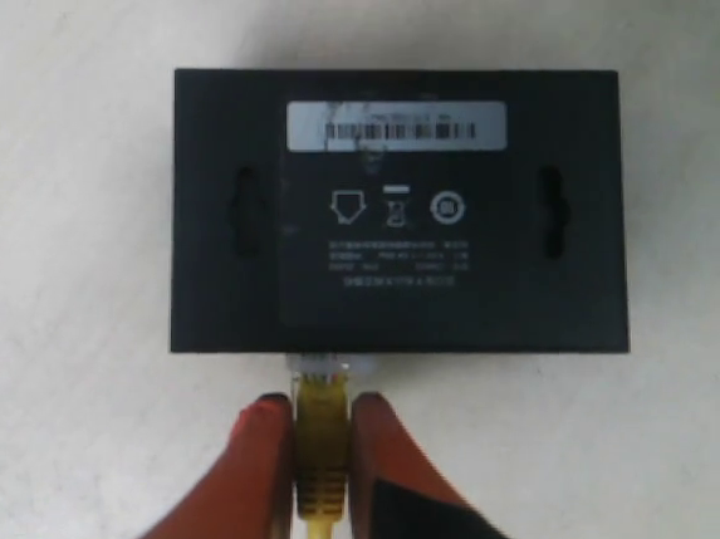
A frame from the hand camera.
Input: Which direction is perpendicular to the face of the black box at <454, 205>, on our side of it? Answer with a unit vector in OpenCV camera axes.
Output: [0.20, 0.00, -0.98]
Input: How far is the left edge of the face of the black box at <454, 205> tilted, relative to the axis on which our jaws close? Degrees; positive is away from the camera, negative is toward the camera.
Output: -7
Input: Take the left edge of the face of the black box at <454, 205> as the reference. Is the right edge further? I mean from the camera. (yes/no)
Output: yes
